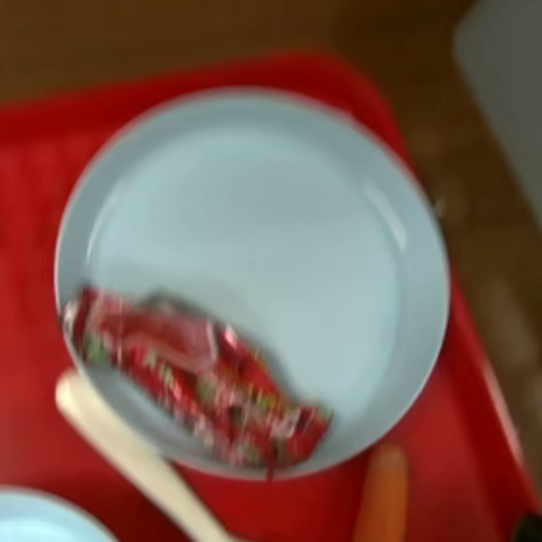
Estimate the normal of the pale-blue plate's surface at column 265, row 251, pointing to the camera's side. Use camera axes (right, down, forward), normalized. (0.16, -0.29, -0.94)
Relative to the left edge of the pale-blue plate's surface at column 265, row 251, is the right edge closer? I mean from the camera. nope
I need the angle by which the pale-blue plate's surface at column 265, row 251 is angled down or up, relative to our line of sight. up by 19 deg
